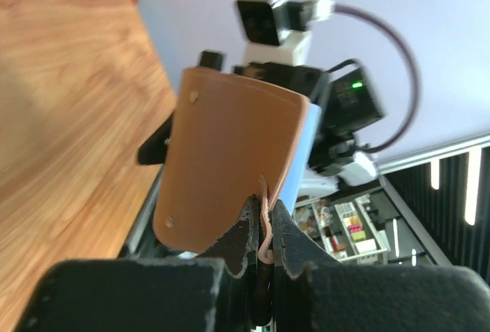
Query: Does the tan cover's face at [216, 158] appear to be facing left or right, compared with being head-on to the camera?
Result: Left.
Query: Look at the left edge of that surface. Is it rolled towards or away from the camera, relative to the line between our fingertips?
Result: Away.
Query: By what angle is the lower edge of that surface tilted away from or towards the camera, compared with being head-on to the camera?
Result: Away by 1°.
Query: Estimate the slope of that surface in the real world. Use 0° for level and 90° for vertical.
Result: 75°.
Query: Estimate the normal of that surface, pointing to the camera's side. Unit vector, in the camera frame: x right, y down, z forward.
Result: [-0.41, 0.04, -0.91]
